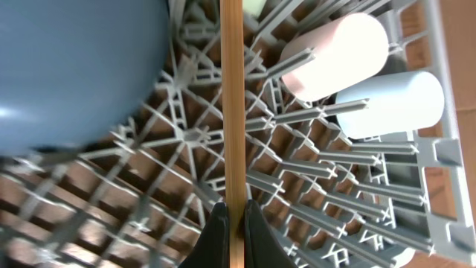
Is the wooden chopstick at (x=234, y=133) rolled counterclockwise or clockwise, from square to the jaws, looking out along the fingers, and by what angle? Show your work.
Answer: Ends: upper (x=232, y=0); lower (x=236, y=267)
Axis, lower to upper (right, down, forward): [-0.02, -0.99, -0.12]
Fingers: [0.00, -0.42, 0.91]
Result: counterclockwise by 1 degree
